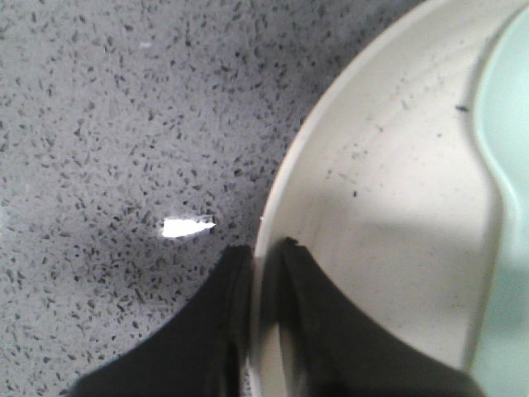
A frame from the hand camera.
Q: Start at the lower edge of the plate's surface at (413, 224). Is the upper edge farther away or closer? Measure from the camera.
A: Closer
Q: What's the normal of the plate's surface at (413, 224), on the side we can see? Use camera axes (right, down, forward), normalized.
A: x=-0.07, y=0.17, z=-0.98
